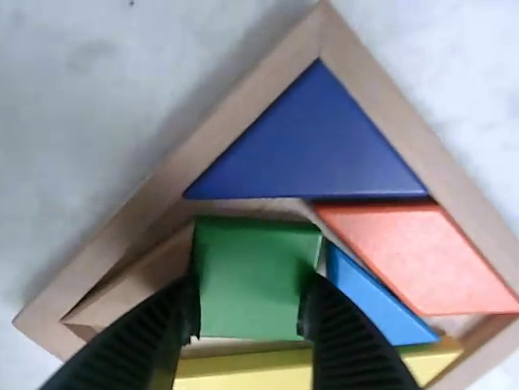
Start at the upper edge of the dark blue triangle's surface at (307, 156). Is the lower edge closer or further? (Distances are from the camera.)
Further.
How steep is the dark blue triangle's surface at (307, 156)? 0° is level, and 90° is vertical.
0 degrees.
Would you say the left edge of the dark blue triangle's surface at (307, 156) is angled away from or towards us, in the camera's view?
Towards.
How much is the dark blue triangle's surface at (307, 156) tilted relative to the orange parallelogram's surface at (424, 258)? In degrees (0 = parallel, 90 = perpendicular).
5 degrees.
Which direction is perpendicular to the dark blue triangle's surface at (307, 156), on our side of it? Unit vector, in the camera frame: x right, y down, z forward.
x=0.09, y=0.35, z=-0.93
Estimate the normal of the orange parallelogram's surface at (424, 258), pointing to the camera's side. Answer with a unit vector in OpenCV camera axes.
x=0.04, y=0.42, z=-0.91
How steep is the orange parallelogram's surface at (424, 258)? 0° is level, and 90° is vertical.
5 degrees.
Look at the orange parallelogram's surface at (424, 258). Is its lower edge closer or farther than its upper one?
Farther.
